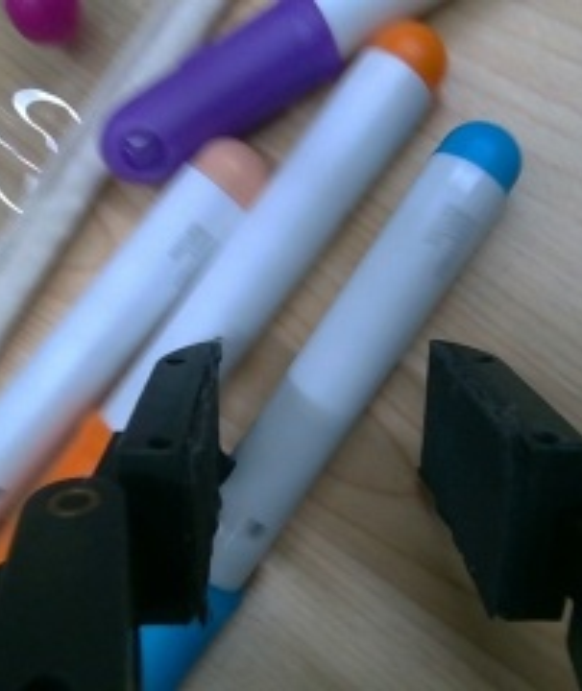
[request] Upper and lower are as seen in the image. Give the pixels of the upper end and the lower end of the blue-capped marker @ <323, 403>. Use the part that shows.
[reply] <494, 124> and <147, 689>
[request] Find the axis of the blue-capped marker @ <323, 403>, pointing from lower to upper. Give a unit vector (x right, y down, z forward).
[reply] x=0.51, y=-0.85, z=-0.08
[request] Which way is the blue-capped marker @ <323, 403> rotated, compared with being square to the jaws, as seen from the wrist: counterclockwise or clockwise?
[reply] CW
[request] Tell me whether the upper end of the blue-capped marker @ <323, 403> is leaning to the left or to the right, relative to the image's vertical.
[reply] Right
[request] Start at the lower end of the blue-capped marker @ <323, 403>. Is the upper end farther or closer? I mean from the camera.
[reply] Closer
